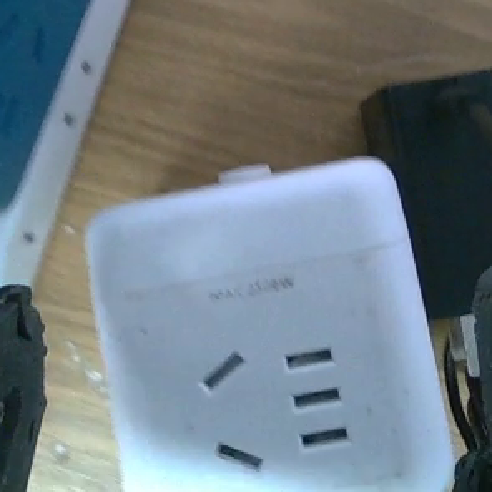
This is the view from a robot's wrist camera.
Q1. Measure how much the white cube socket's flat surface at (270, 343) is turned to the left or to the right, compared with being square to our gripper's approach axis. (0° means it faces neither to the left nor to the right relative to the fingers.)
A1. 2 degrees to the left

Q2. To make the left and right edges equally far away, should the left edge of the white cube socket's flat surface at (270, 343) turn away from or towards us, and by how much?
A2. Turn it 1 degree towards us

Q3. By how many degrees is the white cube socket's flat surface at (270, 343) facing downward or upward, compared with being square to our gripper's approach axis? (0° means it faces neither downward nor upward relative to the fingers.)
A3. 32 degrees upward

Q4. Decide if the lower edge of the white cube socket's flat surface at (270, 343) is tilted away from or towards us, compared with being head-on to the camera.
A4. Away from us

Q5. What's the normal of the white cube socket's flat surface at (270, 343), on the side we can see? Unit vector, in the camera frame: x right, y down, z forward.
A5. (-0.05, 0.12, -0.99)

